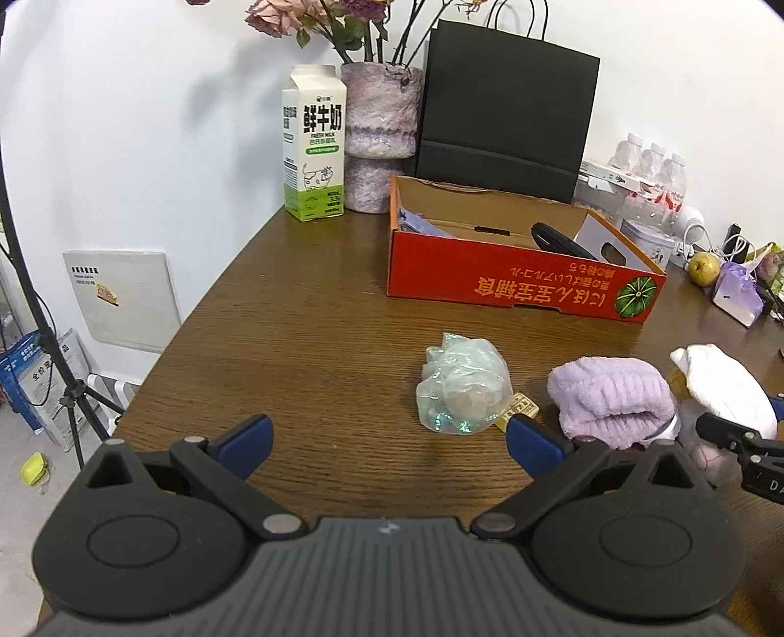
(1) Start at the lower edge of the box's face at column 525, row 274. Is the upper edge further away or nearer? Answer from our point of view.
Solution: nearer
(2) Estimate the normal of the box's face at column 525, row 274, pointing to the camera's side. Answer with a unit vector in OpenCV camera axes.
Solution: (-0.02, 0.62, -0.78)
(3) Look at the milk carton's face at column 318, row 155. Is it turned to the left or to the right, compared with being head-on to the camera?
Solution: right
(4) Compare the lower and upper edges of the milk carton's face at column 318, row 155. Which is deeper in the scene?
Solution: lower
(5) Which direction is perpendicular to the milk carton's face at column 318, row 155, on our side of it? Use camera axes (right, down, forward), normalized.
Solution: (0.56, 0.51, -0.65)
